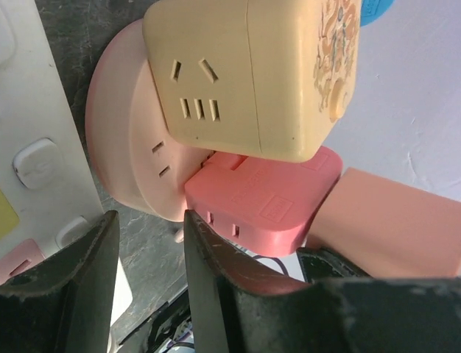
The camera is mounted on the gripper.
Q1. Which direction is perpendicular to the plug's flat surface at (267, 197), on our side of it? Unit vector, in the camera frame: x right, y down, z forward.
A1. [-0.10, -0.69, -0.72]

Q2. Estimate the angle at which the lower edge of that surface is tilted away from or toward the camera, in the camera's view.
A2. 40° toward

